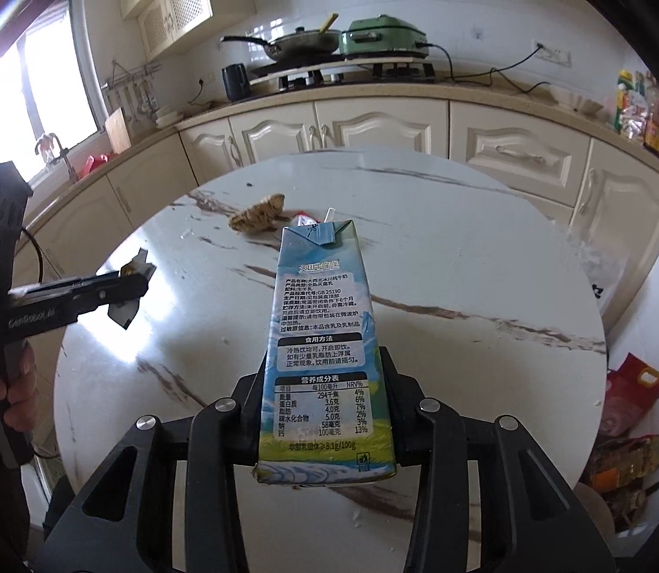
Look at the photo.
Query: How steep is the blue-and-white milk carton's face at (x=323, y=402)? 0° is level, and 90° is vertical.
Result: 6°
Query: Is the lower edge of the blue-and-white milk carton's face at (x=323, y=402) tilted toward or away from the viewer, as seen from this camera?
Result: toward
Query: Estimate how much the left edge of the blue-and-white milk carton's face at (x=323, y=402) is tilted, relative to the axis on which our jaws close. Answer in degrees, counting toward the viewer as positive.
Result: -4
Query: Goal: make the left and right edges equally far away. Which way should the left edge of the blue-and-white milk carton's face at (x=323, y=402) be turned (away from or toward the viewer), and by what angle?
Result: turn it 4° toward the viewer
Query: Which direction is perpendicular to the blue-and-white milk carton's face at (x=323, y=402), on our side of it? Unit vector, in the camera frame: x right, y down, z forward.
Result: x=-0.05, y=-0.72, z=-0.69
